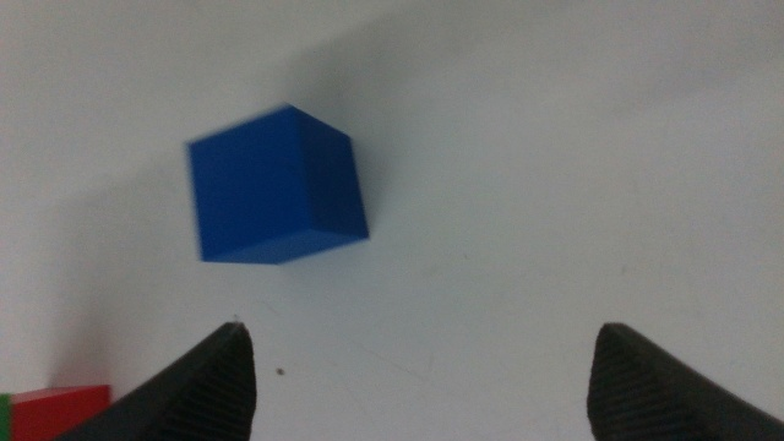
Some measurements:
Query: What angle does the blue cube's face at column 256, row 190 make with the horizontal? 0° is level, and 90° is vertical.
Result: 2 degrees.
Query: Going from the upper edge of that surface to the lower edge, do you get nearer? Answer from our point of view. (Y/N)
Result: Y
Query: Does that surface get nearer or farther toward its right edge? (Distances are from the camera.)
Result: Nearer.
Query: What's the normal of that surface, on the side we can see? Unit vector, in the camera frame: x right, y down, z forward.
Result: x=-0.36, y=-0.17, z=-0.92
